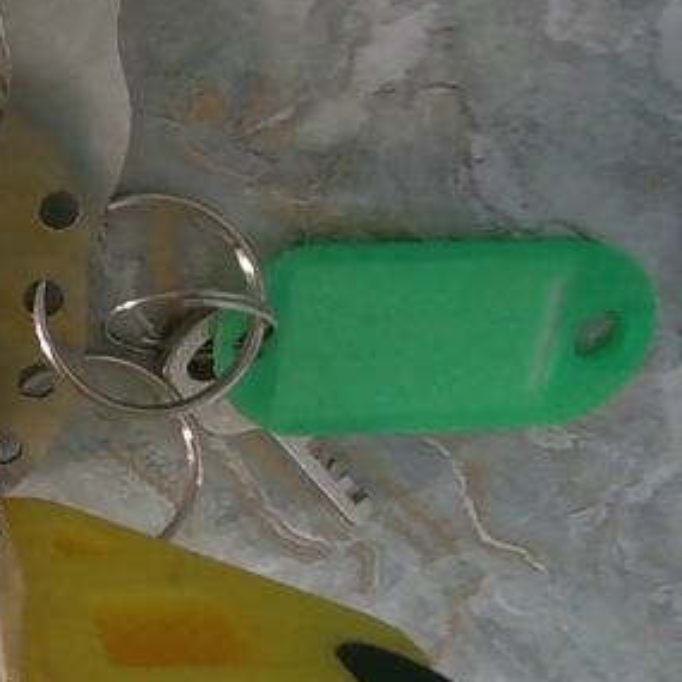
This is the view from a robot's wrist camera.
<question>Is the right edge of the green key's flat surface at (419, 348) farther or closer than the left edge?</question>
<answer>farther</answer>
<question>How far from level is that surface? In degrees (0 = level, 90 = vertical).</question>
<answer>4°</answer>
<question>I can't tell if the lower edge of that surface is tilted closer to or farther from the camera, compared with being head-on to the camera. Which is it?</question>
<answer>farther from the camera</answer>
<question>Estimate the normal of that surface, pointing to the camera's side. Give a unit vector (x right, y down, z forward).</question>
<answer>x=0.43, y=0.42, z=-0.80</answer>
